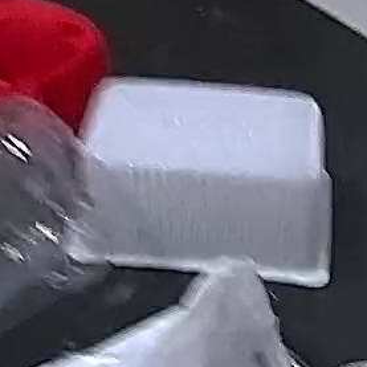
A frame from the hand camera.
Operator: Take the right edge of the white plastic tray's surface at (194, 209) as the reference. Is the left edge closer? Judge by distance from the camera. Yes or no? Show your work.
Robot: Normal (right, down, forward): x=-0.15, y=0.57, z=-0.81
Result: no
